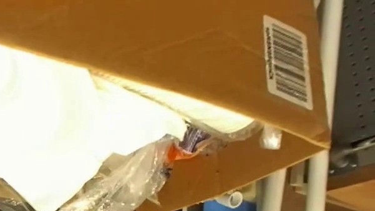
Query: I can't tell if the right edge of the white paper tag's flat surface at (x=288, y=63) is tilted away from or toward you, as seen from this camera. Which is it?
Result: away from me
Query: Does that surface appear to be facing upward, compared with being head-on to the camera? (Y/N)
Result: Y
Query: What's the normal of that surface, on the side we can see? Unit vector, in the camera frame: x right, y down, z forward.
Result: (0.67, -0.42, -0.61)
